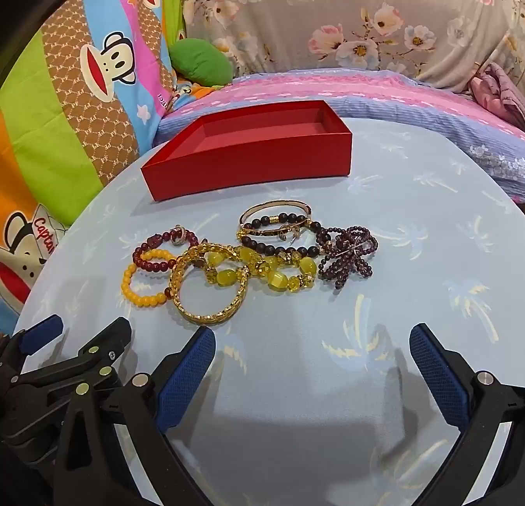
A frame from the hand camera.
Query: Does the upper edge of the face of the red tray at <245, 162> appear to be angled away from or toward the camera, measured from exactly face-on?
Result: Toward.
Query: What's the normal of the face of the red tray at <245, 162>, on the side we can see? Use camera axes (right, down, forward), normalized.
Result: [-0.05, 0.73, -0.68]
